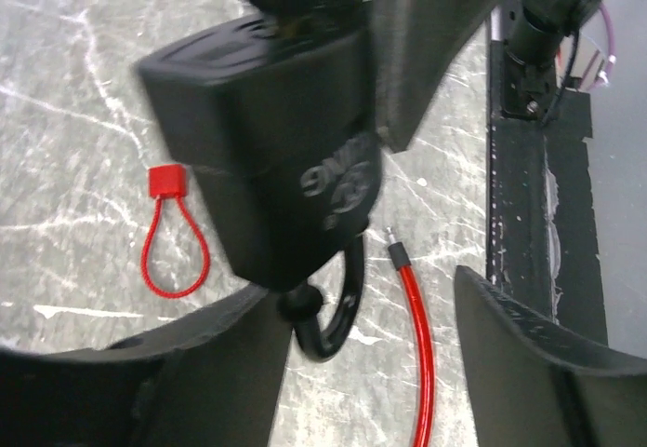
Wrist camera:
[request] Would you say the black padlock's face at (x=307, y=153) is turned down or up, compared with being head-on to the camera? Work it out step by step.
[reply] Normal (right, down, forward): [0.76, 0.36, -0.54]
Result: down
